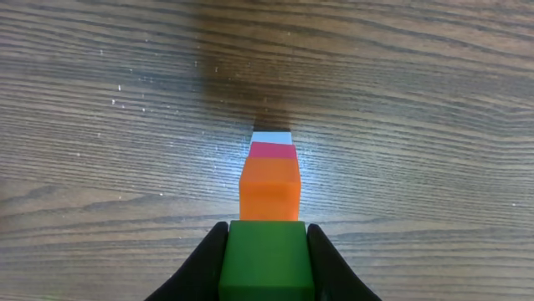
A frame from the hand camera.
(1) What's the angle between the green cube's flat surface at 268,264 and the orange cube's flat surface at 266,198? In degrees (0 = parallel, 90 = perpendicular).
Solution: 79°
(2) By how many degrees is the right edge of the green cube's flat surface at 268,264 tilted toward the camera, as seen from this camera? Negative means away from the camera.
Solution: -4
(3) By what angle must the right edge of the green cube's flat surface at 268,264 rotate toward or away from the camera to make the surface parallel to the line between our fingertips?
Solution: Turn it toward the camera by 1°
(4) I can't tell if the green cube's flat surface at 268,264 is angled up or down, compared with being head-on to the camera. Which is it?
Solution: Up
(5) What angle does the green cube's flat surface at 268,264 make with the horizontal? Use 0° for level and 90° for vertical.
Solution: 82°
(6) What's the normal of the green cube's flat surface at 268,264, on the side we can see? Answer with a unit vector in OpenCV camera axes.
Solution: x=0.05, y=-0.88, z=-0.48
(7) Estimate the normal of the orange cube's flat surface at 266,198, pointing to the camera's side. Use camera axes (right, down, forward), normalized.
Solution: x=-0.04, y=0.30, z=-0.95
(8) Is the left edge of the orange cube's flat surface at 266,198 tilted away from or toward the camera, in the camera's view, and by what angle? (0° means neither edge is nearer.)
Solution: Away by 3°
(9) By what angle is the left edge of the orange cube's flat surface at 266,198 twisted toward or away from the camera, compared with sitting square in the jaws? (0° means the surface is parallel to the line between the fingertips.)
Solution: Away by 2°
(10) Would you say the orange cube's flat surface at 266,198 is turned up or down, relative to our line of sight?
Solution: Down
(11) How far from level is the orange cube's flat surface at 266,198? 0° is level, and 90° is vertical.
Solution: 4°
